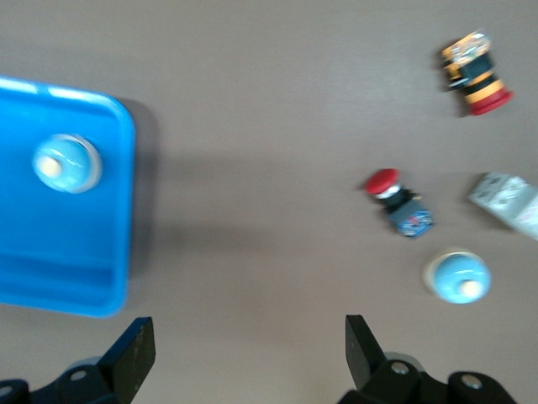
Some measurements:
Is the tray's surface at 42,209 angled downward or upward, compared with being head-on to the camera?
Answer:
Down
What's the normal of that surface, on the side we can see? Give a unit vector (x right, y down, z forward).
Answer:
x=-0.04, y=0.24, z=-0.97
